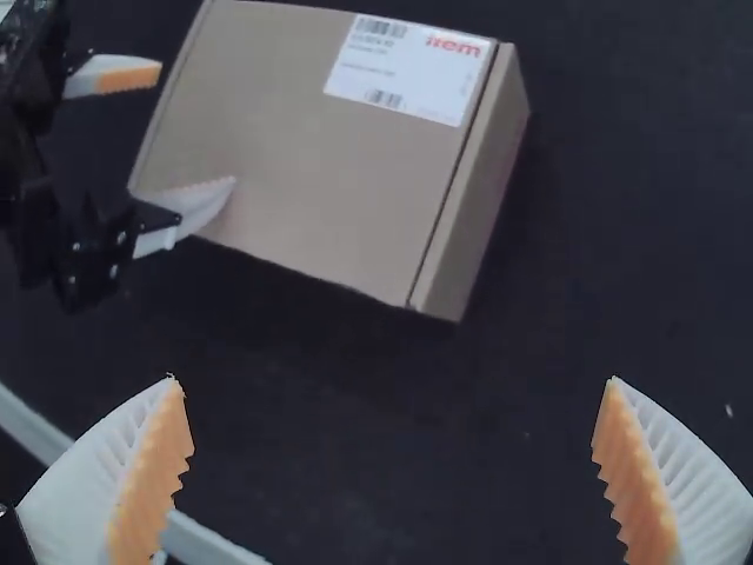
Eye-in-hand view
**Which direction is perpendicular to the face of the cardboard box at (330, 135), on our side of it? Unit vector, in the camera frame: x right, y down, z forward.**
(-0.35, -0.10, -0.93)

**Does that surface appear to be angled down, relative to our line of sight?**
No.

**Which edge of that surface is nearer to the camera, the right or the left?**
The right edge.

